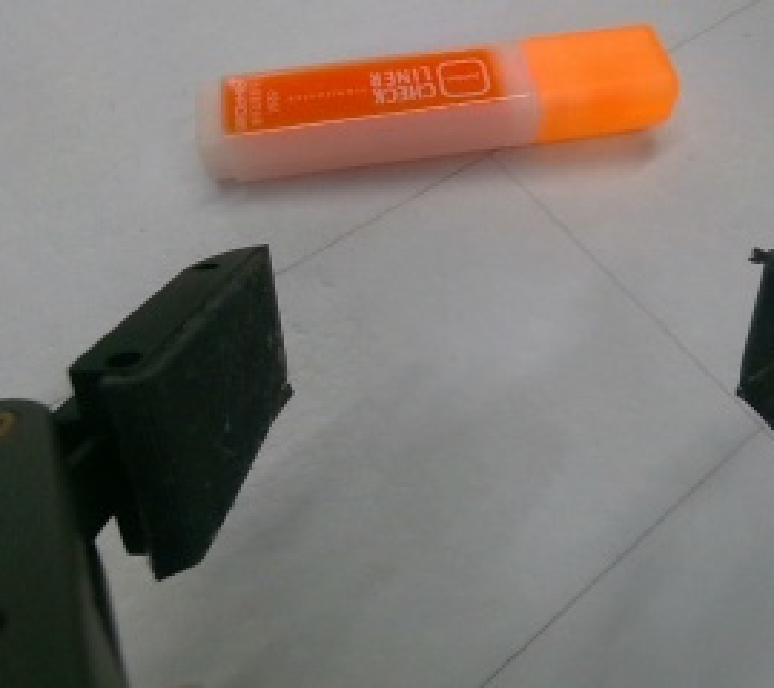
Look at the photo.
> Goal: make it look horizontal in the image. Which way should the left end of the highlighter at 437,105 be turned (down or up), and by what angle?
turn it 7° up
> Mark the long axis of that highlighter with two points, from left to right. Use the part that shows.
196,138 and 677,74
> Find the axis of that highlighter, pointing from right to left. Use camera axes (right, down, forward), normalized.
x=-0.98, y=0.17, z=0.02
